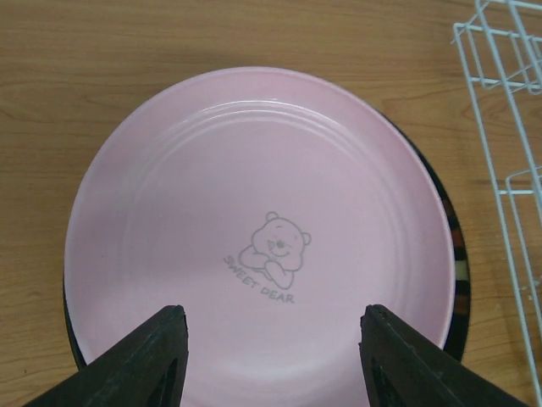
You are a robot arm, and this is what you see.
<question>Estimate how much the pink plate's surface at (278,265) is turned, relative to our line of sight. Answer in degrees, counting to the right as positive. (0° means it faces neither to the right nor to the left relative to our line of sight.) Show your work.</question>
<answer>Normal (right, down, forward): [0.27, -0.23, -0.93]
Result: 17</answer>
